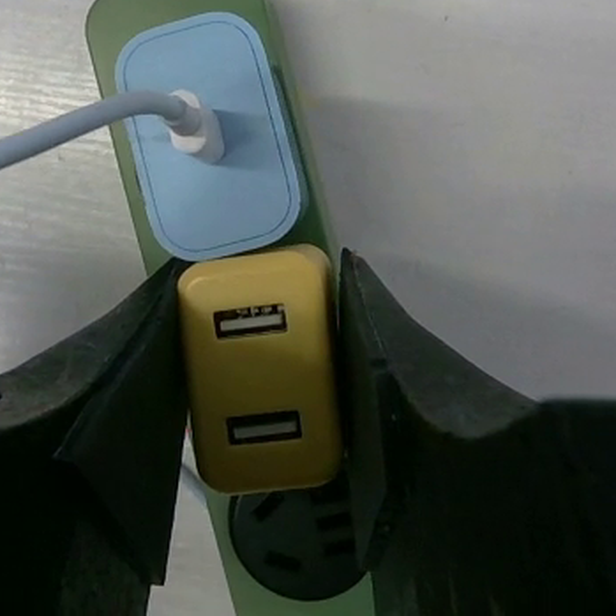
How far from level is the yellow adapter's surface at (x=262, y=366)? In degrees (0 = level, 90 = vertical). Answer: 10 deg
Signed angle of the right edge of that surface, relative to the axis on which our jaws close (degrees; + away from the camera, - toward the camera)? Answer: 4
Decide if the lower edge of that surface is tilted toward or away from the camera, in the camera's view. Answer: Away from the camera
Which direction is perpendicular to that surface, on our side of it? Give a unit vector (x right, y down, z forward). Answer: x=0.07, y=0.10, z=-0.99
